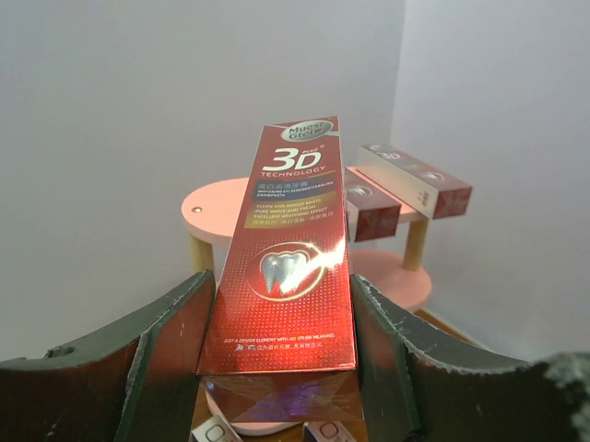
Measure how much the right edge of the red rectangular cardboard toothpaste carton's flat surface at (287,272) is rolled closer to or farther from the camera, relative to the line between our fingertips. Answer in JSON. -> {"direction": "closer", "degrees": 10}
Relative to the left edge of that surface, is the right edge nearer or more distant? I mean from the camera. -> Nearer.
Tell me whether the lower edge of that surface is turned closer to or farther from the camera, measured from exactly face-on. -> Closer.
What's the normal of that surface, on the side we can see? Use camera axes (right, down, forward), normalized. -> [-0.17, -0.74, -0.65]
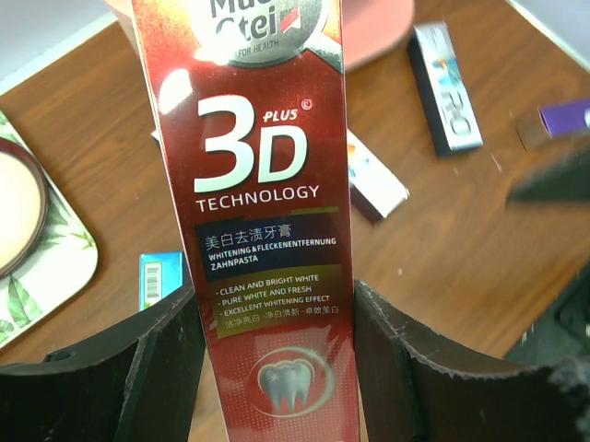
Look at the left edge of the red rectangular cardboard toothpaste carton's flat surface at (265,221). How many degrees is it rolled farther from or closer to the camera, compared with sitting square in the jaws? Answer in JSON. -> {"direction": "closer", "degrees": 5}
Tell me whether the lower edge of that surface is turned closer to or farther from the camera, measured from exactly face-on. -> Farther.
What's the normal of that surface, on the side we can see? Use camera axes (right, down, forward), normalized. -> [0.08, 0.31, -0.95]
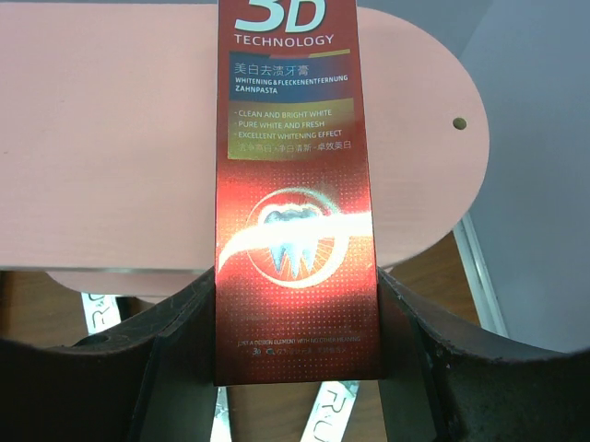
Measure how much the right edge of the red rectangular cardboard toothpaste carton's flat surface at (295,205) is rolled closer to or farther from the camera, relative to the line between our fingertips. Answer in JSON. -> {"direction": "farther", "degrees": 1}
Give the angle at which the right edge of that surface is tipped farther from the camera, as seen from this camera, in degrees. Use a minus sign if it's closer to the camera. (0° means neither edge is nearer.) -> 0
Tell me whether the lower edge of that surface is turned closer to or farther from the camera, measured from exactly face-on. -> Closer.
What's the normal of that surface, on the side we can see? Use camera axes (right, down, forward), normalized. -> [0.00, -0.22, -0.98]
